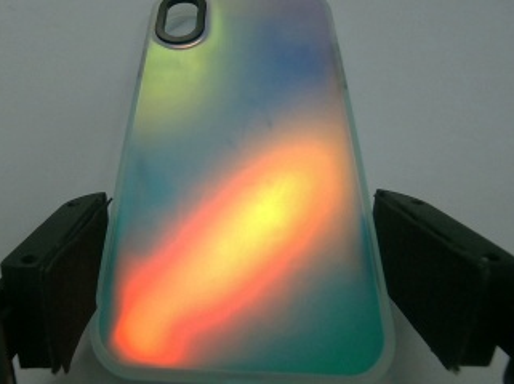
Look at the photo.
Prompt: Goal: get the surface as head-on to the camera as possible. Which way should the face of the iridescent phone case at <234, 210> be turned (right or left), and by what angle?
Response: Turn it left by 4 deg.

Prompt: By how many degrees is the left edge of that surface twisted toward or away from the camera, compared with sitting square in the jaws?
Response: Away from the camera by 1 deg.

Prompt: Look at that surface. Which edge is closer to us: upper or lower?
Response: The lower edge.

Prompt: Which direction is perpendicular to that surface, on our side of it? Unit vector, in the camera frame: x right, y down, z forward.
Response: (0.12, -0.46, -0.88)

